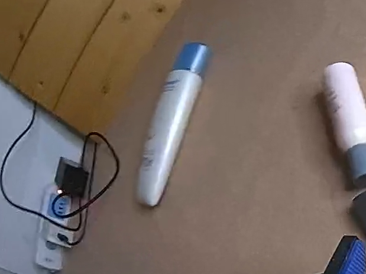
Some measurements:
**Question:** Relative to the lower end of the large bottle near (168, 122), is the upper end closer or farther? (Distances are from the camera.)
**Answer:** farther

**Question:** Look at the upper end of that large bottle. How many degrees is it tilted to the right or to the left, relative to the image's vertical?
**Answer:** right by 18°

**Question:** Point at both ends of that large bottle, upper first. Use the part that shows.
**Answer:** (200, 42) and (146, 206)

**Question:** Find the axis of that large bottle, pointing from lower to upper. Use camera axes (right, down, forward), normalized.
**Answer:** x=0.31, y=-0.93, z=0.18

